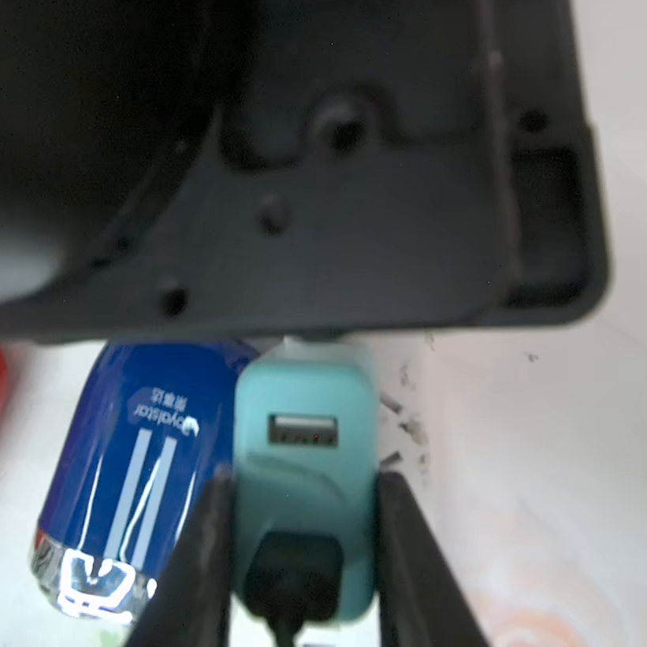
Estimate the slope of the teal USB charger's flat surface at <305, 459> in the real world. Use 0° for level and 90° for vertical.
3°.
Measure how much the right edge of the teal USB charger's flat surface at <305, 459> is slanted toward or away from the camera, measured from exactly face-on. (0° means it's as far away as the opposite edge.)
Toward by 6°.
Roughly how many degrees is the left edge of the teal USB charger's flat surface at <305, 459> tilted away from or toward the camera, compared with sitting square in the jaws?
Away by 6°.
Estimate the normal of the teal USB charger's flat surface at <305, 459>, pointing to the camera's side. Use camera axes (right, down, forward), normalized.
(-0.07, 0.00, -1.00)
